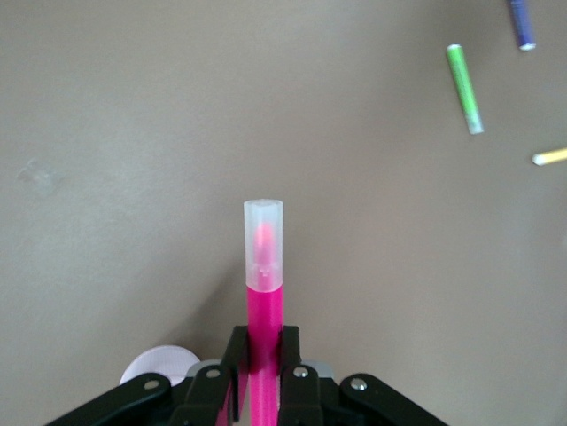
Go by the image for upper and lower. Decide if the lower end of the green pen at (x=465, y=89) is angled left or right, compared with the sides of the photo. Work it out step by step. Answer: Ends: lower (x=477, y=133); upper (x=452, y=44)
Result: Right.
